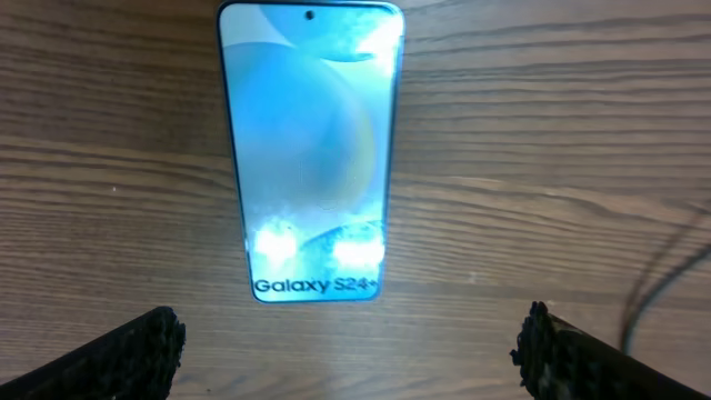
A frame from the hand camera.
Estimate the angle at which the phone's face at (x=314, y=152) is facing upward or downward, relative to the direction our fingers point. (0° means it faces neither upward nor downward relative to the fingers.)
2 degrees downward

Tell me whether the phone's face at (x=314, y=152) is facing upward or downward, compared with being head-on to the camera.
Downward

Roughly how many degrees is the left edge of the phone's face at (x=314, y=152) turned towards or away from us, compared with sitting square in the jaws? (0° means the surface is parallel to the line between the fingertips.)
4 degrees towards us

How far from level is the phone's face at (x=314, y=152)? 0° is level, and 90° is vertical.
1 degree

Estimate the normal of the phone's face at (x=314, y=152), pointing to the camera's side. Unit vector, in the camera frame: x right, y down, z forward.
x=0.07, y=0.48, z=-0.88

